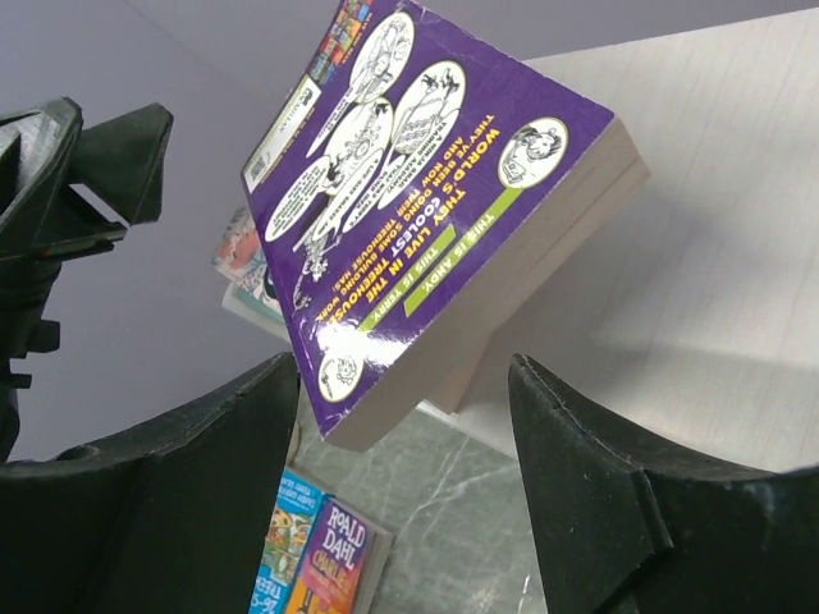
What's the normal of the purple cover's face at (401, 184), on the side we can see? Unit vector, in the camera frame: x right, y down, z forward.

x=-0.68, y=-0.30, z=-0.67

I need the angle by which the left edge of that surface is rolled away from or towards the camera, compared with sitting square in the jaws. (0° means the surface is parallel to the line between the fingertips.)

away from the camera by 41°

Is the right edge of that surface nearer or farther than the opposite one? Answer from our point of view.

nearer

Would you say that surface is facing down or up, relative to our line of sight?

up

